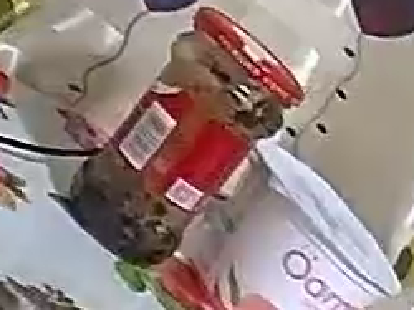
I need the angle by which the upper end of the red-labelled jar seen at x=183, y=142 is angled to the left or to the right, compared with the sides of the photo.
To the right by 35 degrees
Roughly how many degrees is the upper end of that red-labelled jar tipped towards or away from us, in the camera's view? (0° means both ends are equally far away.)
Towards us by 14 degrees
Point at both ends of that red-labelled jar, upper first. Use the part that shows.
x=255, y=37 and x=107, y=246
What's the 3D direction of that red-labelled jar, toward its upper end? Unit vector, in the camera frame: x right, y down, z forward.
[0.60, -0.76, -0.24]
